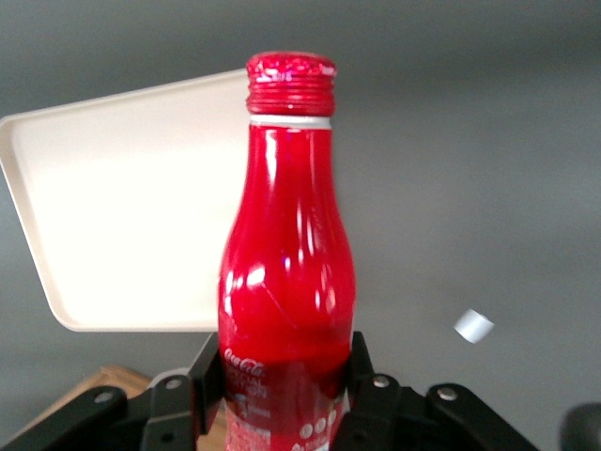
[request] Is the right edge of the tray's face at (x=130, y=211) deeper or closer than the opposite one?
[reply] Closer
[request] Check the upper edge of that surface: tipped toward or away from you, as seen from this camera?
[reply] Toward
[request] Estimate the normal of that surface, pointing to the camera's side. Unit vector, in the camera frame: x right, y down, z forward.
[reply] (-0.23, 0.23, -0.94)
